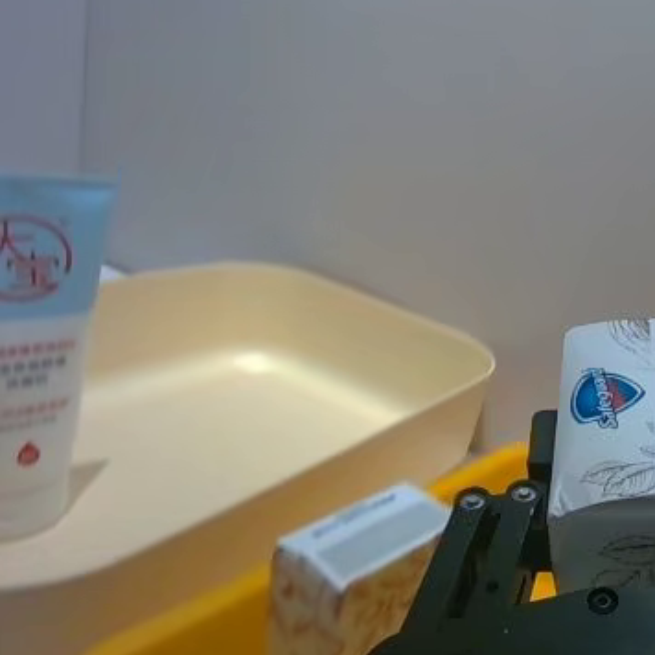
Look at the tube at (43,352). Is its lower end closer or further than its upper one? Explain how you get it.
Ends: lower (28,536); upper (56,175)
Axis, upper to lower (right, down, forward): x=-0.10, y=0.98, z=0.19
Result: Further
